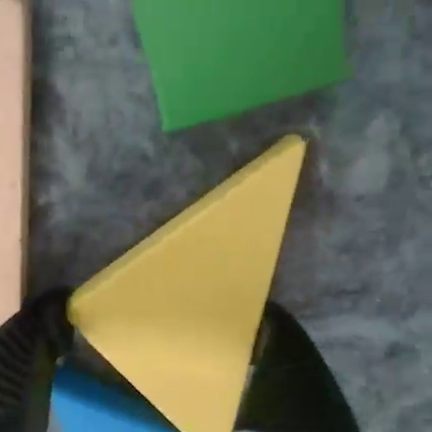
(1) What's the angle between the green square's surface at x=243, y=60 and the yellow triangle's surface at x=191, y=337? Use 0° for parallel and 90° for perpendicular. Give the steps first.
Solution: Normal (right, down, forward): [0.19, 0.42, -0.89]
Other normal: [0.17, 0.35, -0.92]
Result: 5°
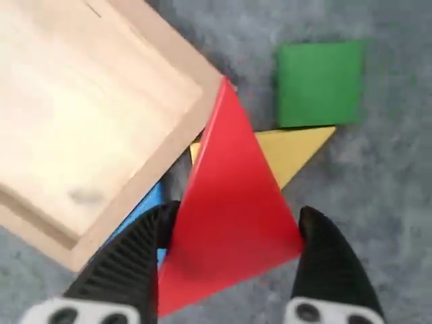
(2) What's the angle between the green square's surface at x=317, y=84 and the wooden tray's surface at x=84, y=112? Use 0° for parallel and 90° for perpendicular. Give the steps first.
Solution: Normal (right, down, forward): [0.04, 0.26, -0.96]
Other normal: [0.05, 0.30, -0.95]
Result: 2°
